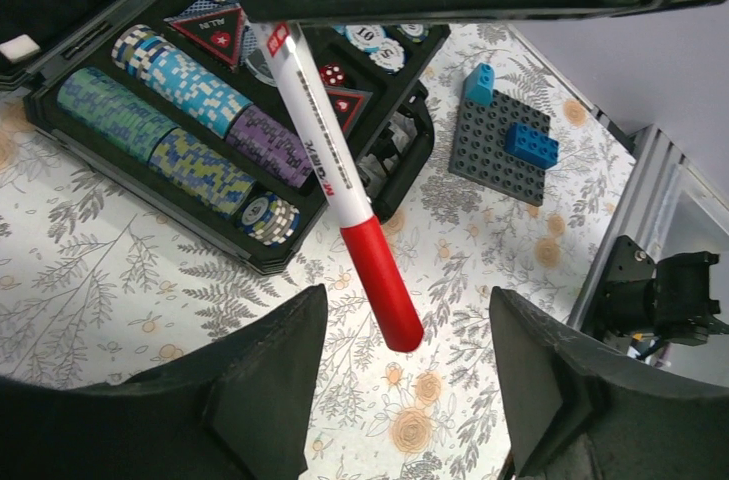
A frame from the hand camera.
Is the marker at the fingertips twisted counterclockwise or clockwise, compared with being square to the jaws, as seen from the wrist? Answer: CCW
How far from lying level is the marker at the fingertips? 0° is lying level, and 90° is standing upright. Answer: 19°
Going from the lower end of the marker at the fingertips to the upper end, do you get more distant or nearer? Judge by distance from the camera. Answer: nearer
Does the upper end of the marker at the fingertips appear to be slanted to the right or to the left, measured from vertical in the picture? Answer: left
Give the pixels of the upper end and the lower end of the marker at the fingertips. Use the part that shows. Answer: [272, 16] and [410, 351]
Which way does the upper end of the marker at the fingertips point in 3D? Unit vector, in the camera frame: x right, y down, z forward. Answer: x=-0.37, y=-0.89, z=-0.25
